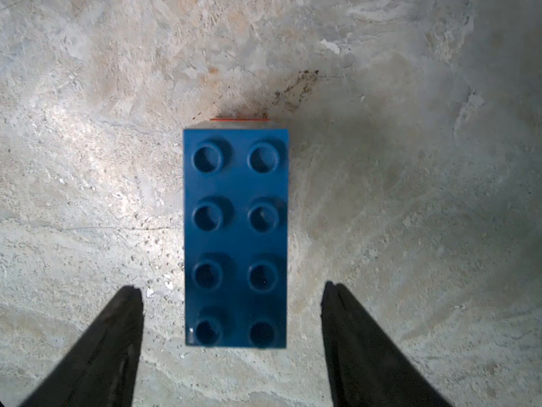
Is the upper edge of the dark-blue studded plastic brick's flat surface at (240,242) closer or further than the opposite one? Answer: Closer
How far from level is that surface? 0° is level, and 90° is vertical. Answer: 5 deg
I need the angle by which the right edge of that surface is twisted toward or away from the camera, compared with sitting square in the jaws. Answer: 2 deg toward
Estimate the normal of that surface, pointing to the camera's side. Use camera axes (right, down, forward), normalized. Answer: [0.10, 0.22, -0.97]
